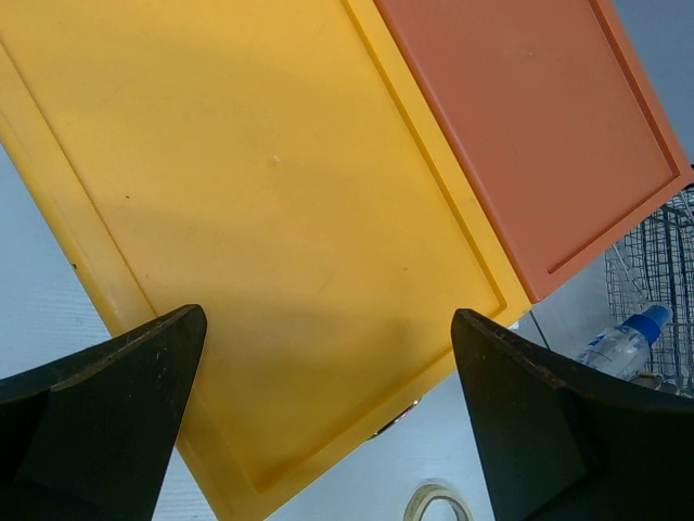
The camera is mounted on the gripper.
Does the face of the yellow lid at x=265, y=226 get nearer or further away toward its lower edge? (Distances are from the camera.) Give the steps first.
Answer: Normal (right, down, forward): x=0.37, y=-0.16, z=-0.92
Result: Nearer
